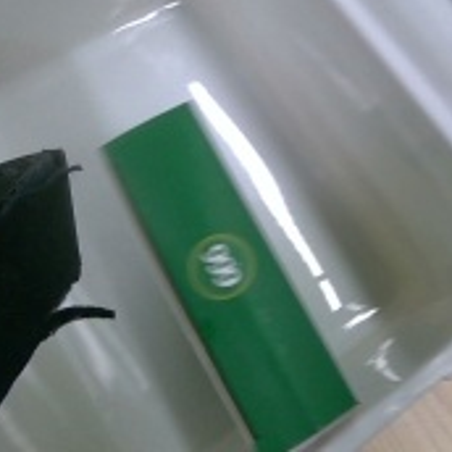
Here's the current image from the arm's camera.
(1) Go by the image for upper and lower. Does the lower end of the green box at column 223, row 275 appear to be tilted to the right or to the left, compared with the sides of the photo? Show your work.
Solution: Ends: lower column 312, row 436; upper column 140, row 125
Result: Right
